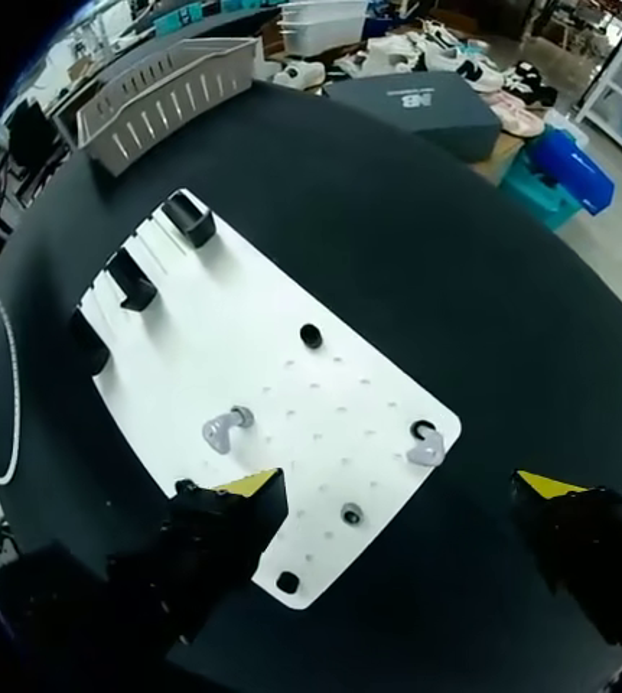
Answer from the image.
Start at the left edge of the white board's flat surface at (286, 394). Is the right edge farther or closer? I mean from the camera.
closer
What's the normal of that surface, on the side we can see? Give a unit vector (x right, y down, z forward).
x=-0.15, y=-0.27, z=-0.95
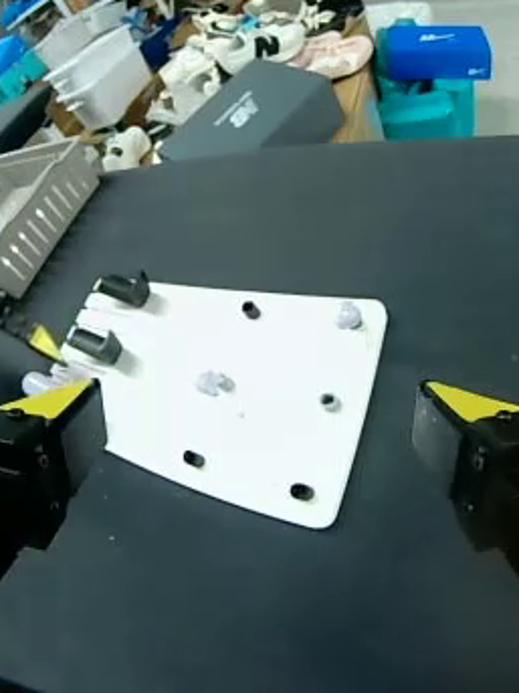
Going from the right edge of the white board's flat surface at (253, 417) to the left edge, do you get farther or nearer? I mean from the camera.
farther
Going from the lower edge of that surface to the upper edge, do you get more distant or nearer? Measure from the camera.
more distant
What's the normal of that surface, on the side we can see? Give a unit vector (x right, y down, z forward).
x=-0.39, y=-0.43, z=-0.81
